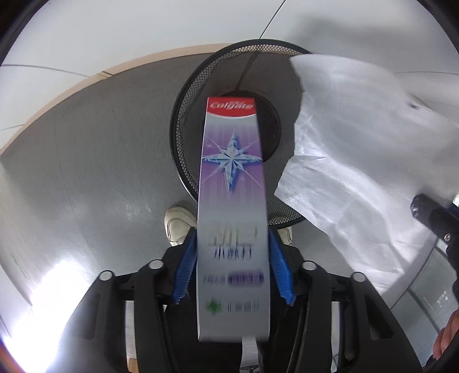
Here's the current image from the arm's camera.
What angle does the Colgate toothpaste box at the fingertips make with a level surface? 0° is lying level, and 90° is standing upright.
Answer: 44°
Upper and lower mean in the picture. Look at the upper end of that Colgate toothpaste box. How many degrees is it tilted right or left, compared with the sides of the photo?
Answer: left by 1°
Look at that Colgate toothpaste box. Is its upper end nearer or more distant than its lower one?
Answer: more distant
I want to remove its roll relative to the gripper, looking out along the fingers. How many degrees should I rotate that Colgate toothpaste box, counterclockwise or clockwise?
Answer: turn it clockwise by 1°
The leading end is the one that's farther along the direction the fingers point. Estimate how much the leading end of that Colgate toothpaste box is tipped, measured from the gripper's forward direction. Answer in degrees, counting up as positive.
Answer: 52
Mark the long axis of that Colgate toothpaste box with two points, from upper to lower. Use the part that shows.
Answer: x=230, y=96 and x=233, y=341
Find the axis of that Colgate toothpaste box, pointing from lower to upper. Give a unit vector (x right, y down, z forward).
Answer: x=-0.01, y=-0.92, z=0.40
